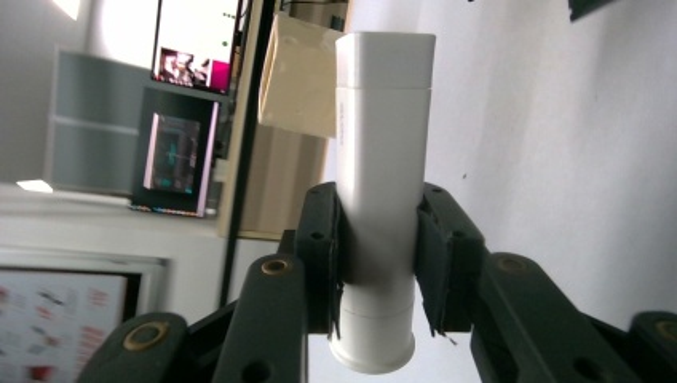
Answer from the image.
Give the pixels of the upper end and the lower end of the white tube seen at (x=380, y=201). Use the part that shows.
(x=384, y=32) and (x=375, y=373)

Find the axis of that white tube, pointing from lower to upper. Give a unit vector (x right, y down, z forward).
[0.00, -0.97, -0.25]

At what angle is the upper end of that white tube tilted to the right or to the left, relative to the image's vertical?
2 degrees right.

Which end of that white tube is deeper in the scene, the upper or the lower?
Lower.

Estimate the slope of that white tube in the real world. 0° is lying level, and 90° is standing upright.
12 degrees.

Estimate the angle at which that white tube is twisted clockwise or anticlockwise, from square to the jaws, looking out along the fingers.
0 degrees.

